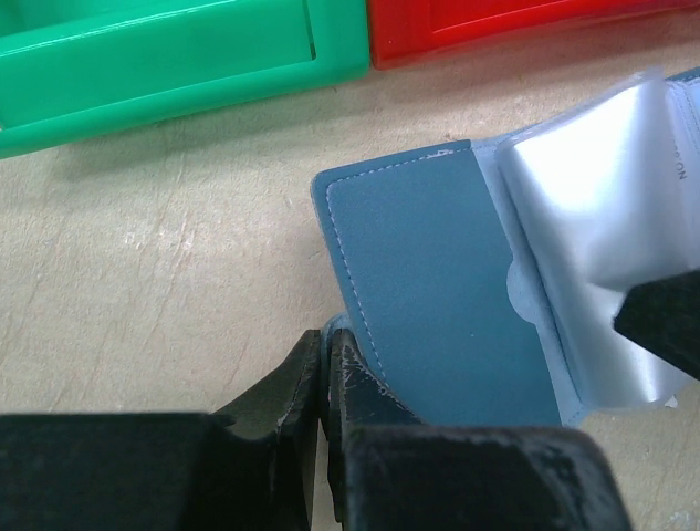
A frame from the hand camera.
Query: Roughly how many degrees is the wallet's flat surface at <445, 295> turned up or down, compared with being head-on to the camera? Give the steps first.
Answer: Normal (right, down, forward): (0.38, -0.06, -0.92)
Result: 0°
